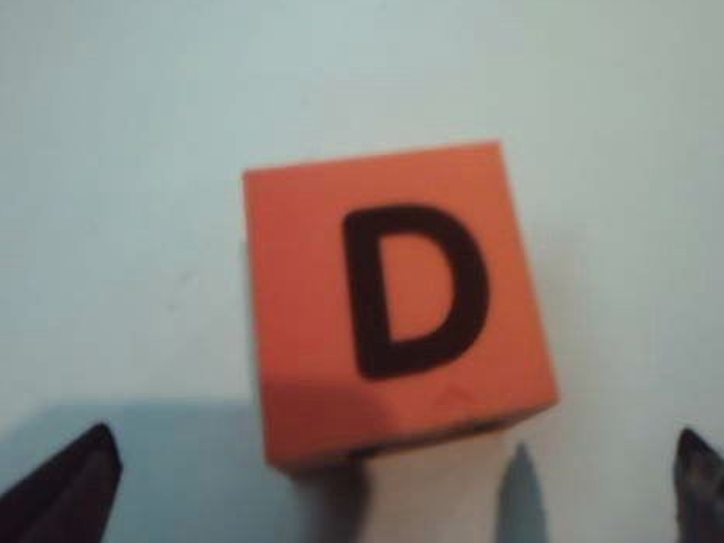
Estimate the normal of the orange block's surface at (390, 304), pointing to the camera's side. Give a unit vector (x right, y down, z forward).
[0.00, -0.26, -0.96]
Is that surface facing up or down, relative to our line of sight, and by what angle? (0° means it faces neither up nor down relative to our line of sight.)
13° up.
